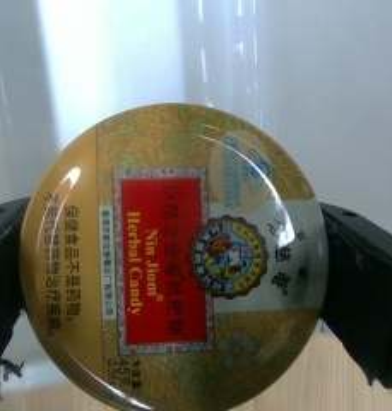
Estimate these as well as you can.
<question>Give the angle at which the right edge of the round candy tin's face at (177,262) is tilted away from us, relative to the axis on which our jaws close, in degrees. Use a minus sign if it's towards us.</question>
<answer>1</answer>
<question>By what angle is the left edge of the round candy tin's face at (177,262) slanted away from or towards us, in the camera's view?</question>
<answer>9 degrees towards.</answer>
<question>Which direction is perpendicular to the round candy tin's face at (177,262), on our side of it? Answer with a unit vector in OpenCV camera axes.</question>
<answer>[0.20, 0.05, -0.98]</answer>
